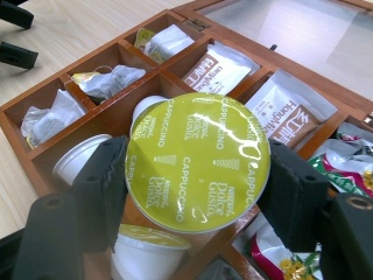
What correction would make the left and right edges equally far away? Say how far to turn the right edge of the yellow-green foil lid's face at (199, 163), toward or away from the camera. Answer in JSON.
{"turn": "away", "degrees": 2}
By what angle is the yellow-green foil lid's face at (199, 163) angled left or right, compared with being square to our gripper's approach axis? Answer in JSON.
{"direction": "left", "degrees": 11}
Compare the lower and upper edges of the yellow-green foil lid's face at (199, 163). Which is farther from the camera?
upper
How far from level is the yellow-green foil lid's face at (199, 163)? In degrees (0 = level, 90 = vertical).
17 deg
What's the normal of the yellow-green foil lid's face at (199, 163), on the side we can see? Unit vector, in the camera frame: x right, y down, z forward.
(-0.08, -0.28, -0.96)
